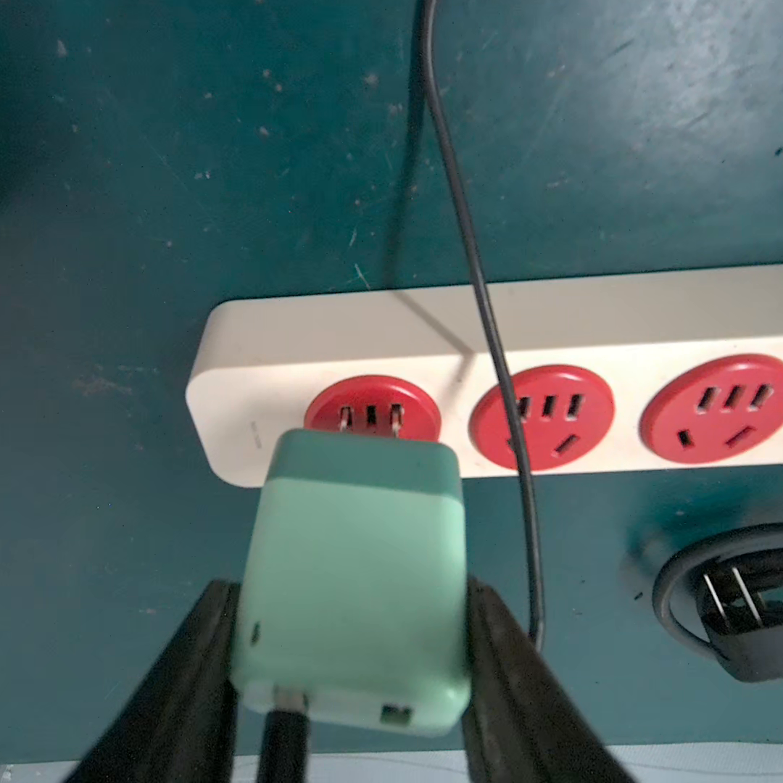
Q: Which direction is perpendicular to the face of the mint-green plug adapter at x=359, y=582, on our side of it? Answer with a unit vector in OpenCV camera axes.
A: (0.07, -0.55, -0.83)
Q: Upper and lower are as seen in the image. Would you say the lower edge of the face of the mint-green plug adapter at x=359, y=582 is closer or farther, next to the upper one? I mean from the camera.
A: Closer
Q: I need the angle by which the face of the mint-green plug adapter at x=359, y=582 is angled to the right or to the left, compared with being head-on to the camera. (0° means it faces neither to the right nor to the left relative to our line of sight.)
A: 1 degree right
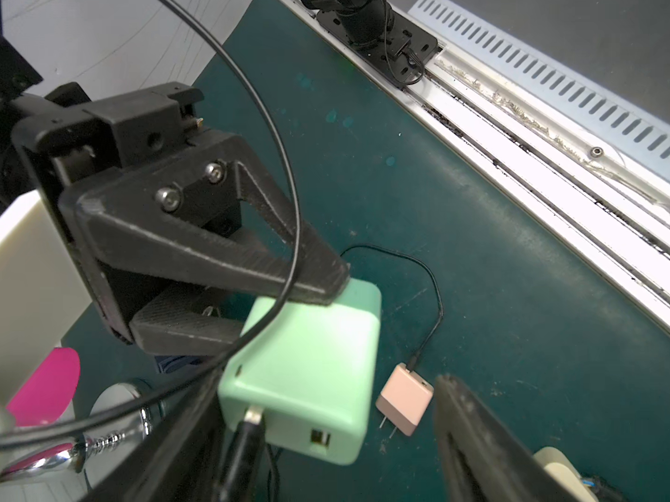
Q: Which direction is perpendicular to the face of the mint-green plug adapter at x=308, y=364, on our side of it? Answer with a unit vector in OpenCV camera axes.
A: (0.16, -0.62, -0.77)
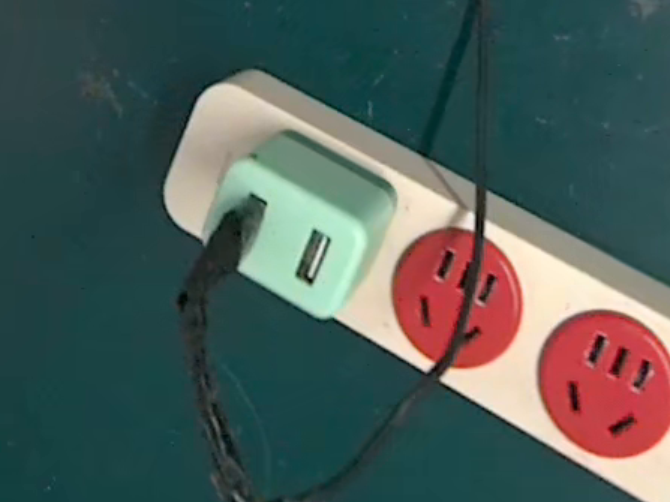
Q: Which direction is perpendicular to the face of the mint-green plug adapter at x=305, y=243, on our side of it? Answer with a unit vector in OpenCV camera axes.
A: (-0.14, 0.27, -0.95)
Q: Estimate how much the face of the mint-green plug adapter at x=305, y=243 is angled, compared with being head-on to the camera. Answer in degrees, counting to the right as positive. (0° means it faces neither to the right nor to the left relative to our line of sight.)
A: -10
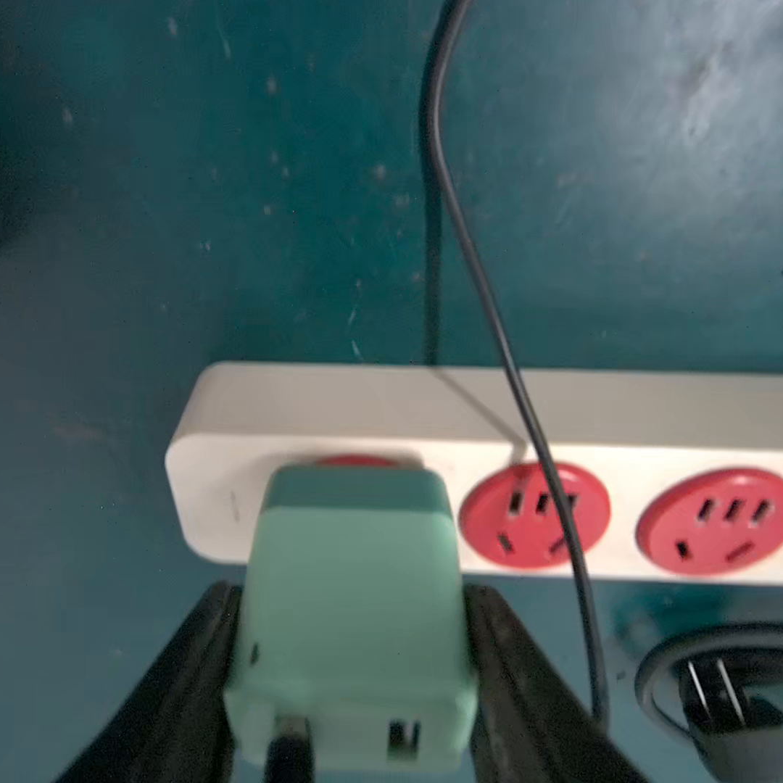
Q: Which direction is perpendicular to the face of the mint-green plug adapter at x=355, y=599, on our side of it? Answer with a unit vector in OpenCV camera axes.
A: (0.06, -0.73, -0.68)
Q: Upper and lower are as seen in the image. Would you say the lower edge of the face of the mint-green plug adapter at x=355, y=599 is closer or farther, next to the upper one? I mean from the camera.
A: Closer
